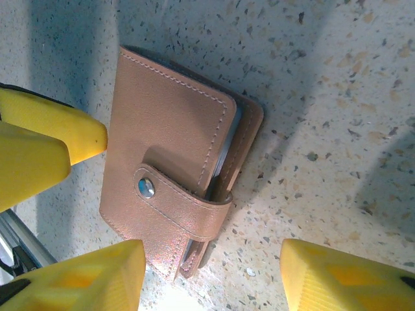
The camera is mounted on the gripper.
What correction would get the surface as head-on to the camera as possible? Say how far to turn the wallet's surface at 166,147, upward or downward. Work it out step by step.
Normal (right, down, forward): (-0.57, 0.18, -0.80)
Result: Turn it 12° up
